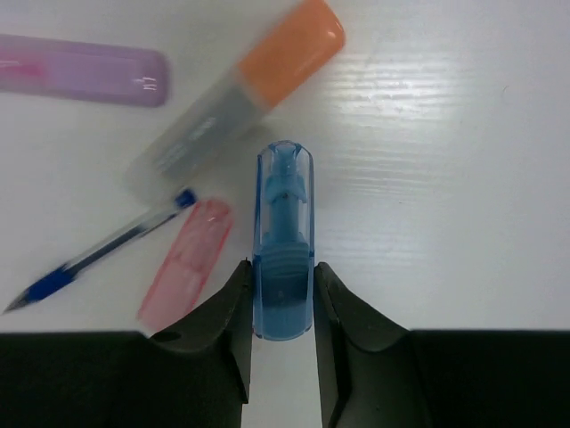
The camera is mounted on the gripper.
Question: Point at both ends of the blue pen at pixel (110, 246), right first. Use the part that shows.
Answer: (194, 194) and (3, 310)

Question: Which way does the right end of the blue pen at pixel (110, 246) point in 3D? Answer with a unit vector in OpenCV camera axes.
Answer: [0.86, -0.49, -0.16]

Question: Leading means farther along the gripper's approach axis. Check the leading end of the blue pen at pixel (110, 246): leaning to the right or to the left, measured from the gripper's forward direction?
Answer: right

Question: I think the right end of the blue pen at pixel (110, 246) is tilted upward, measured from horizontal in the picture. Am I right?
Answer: yes

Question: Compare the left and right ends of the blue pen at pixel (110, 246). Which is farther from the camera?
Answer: left

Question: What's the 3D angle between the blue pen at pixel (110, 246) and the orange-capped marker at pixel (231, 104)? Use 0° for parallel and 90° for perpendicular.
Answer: 14 degrees

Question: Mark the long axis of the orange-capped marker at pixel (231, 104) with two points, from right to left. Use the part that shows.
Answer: (334, 14) and (134, 191)

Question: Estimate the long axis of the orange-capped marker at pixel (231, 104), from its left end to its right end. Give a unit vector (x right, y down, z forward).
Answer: [0.77, -0.51, -0.38]

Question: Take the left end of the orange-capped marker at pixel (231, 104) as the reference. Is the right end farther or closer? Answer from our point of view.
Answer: closer

